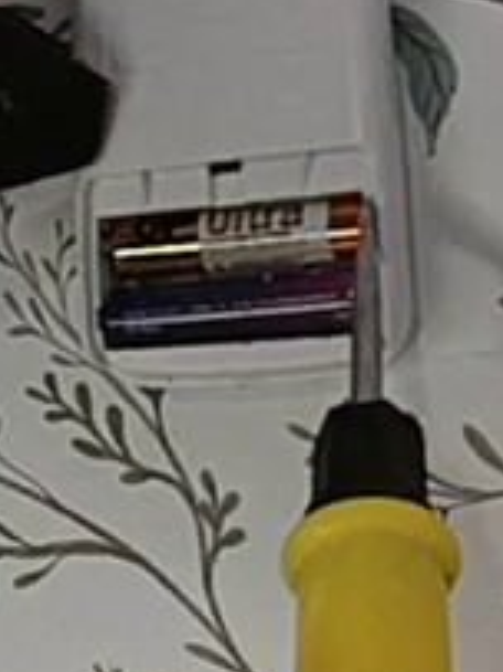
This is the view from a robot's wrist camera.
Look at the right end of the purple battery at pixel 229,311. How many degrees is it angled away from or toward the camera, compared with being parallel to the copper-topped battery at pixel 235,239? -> 0 deg
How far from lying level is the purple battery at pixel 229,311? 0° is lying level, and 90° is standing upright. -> 3 deg
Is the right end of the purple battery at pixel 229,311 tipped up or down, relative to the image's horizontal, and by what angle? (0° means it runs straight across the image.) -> up by 5 deg
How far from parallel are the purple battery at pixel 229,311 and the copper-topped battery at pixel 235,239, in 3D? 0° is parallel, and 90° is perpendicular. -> 0 deg
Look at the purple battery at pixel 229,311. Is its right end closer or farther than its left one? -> closer
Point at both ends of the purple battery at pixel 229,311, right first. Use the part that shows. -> 358,299 and 100,322
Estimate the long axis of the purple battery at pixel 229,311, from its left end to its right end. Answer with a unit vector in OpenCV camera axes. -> x=0.94, y=-0.08, z=-0.34
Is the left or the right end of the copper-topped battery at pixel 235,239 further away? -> the left end
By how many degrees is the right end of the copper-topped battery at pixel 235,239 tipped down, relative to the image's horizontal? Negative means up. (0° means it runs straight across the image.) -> -6
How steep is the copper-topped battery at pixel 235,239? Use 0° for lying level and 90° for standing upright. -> 2 deg
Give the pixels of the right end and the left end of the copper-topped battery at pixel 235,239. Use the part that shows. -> 365,224 and 105,253
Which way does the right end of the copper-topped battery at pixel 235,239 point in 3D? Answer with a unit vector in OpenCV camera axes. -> x=0.94, y=-0.08, z=-0.34
